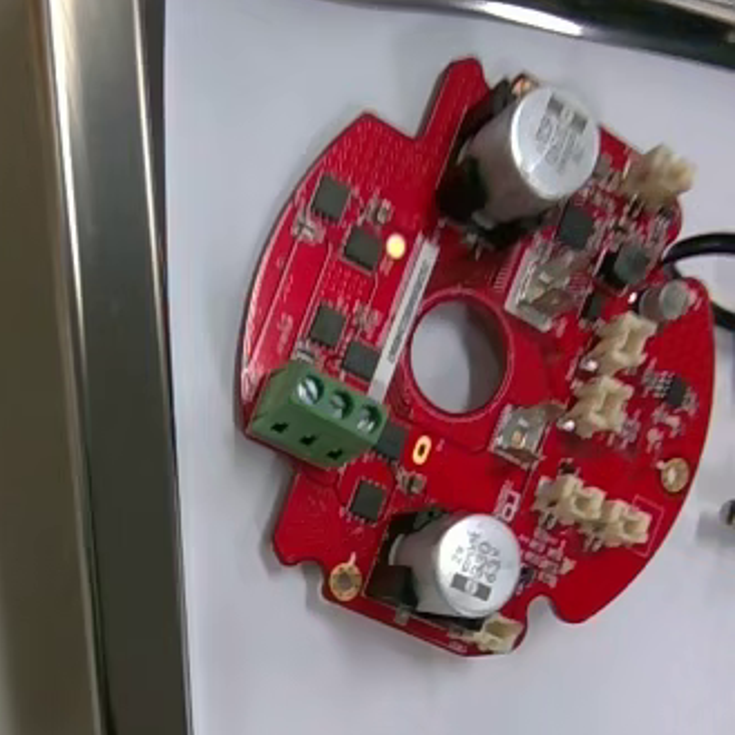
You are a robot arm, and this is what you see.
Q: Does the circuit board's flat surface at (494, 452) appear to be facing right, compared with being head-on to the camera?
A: Yes.
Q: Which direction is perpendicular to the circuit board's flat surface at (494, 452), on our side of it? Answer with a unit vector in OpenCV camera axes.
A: (0.49, -0.16, -0.86)
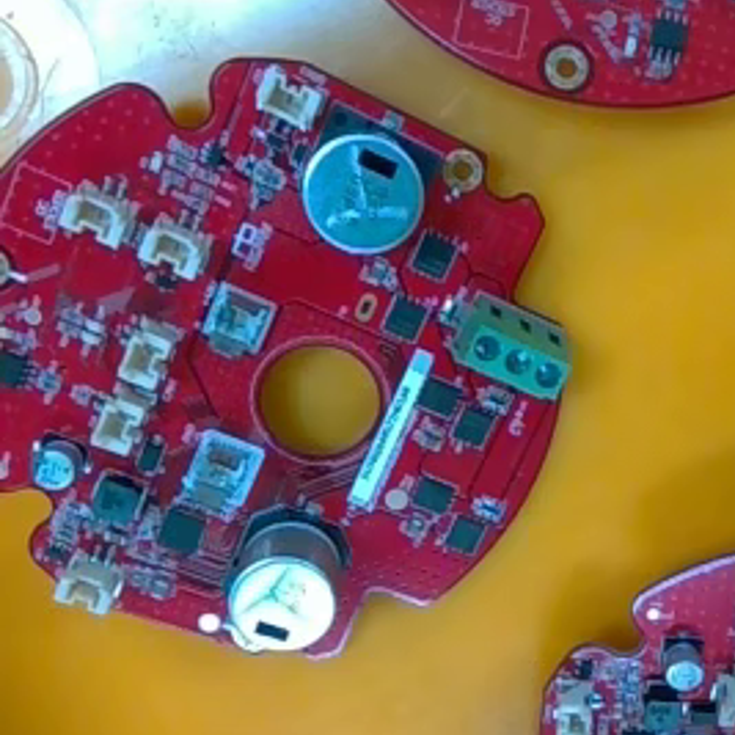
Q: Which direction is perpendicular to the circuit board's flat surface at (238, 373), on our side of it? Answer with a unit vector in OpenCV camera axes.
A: (0.00, 0.26, -0.97)
